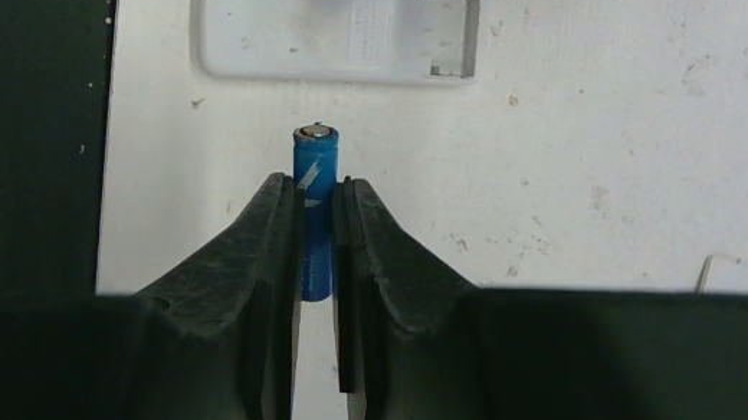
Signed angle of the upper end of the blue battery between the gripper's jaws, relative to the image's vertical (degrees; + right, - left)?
-1
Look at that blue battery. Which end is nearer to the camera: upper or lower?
the upper end
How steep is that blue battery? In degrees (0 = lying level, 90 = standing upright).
11°
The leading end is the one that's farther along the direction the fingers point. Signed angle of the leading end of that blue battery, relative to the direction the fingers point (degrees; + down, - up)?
-58
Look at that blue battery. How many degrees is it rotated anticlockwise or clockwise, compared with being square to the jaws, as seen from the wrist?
1° anticlockwise
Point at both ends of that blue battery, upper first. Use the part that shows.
x=314, y=124 and x=318, y=301
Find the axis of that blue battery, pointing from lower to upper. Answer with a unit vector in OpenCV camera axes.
[0.02, -0.89, -0.45]
